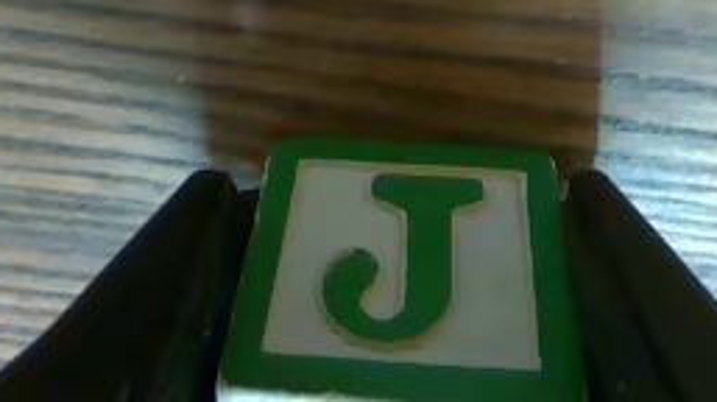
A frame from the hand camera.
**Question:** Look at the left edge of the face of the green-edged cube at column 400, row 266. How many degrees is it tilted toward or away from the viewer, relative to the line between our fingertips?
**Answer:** Away by 1°.

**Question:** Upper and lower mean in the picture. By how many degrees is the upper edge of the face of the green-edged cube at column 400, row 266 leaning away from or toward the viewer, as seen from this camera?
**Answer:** Away by 34°.

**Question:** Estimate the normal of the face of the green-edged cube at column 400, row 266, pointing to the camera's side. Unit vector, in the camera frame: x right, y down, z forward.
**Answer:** x=-0.01, y=-0.62, z=-0.79

